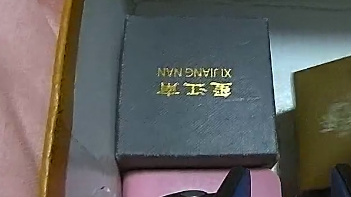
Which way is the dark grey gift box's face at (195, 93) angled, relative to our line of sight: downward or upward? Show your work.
Normal (right, down, forward): [-0.03, -0.40, -0.92]
Result: Upward
